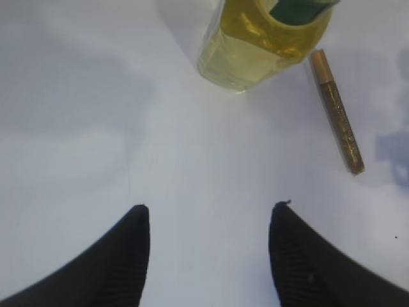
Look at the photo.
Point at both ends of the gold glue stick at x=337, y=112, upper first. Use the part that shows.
x=315, y=51 and x=359, y=173
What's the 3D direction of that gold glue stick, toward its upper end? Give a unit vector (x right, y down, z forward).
[-0.36, -0.93, -0.09]
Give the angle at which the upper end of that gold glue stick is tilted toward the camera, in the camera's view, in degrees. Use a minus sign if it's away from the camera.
7
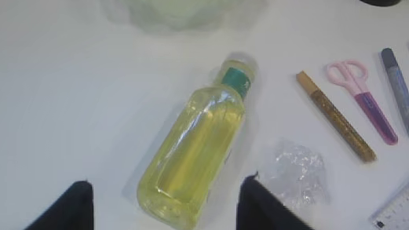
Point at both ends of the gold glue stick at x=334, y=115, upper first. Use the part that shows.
x=298, y=73 and x=372, y=161
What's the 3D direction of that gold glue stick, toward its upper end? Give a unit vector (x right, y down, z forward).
[-0.45, -0.76, 0.47]
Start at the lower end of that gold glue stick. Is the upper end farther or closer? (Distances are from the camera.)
farther
